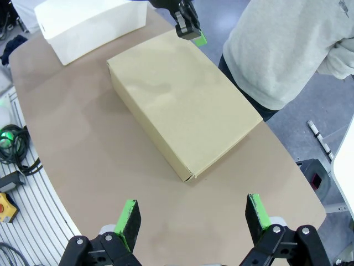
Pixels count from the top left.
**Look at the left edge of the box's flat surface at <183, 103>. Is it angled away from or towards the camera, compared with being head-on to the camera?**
Towards the camera.

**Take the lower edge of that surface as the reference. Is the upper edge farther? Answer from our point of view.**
Yes.

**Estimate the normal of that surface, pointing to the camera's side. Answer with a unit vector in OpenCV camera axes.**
[0.11, -0.33, -0.94]

